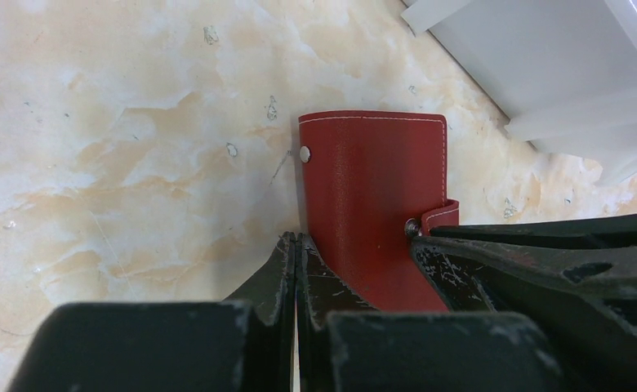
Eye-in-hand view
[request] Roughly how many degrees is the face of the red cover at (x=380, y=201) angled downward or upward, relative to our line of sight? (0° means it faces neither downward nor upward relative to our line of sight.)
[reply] 3 deg down.
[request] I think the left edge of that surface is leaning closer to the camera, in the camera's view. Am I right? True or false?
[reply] True.
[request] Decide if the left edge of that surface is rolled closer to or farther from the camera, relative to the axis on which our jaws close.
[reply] Closer.
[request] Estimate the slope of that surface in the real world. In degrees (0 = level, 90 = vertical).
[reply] 3 deg.
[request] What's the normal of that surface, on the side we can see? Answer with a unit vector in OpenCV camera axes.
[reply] x=0.44, y=0.03, z=-0.90
